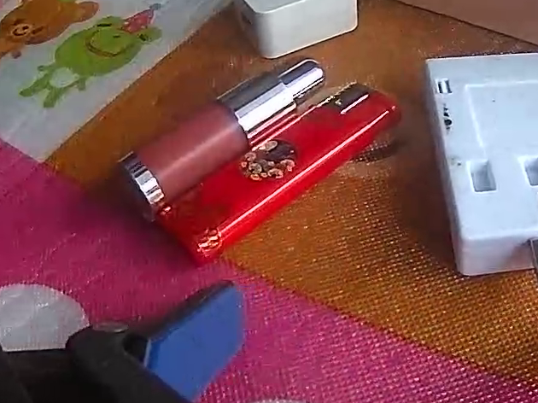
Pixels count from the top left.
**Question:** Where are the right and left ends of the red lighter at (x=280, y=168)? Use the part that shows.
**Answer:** (x=389, y=94) and (x=173, y=244)

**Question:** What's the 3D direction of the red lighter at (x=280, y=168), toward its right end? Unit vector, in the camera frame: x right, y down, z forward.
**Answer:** x=0.77, y=-0.55, z=0.34

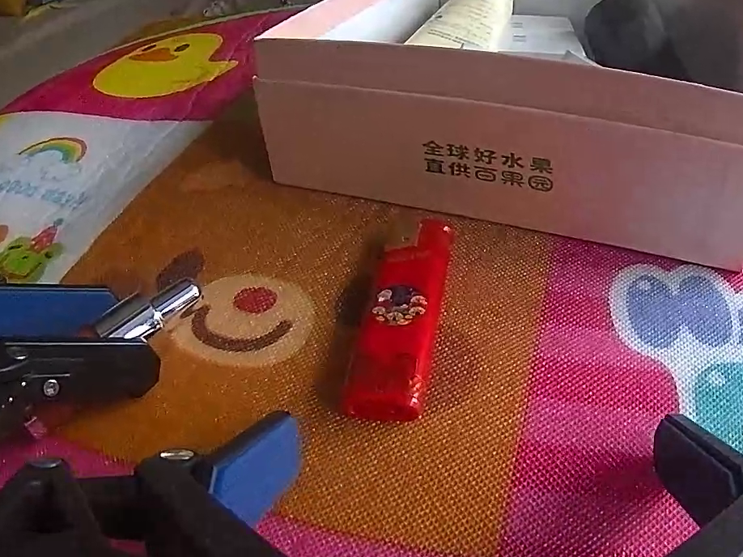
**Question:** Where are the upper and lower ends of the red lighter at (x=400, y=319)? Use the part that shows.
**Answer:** (x=424, y=215) and (x=378, y=423)

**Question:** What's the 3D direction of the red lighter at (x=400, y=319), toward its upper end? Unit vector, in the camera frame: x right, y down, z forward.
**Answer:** x=0.20, y=-0.66, z=0.72

